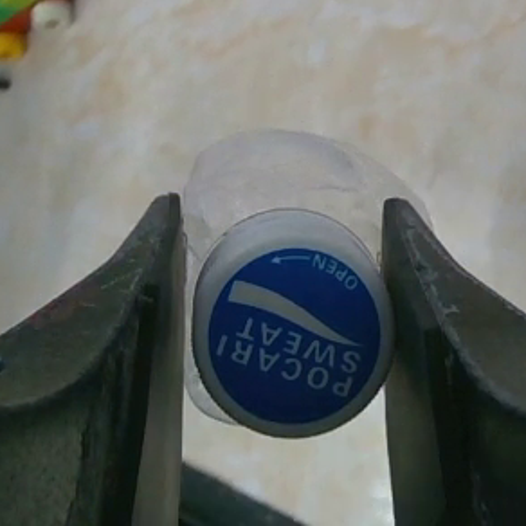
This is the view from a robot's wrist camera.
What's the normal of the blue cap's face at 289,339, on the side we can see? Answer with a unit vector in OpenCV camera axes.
(0.00, 0.23, -0.97)

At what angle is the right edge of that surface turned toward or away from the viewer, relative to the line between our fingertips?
Away by 3°

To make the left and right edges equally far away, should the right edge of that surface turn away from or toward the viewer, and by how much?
Turn it toward the viewer by 2°

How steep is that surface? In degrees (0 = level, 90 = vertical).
43°

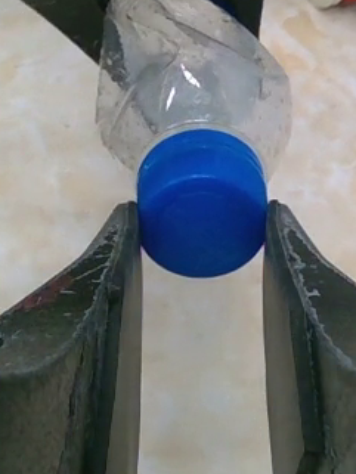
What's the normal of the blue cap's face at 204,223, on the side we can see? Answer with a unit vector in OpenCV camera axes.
(-0.02, 0.55, -0.84)

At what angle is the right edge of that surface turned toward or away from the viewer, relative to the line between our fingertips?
Away by 2°

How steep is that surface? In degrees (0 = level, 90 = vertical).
62°

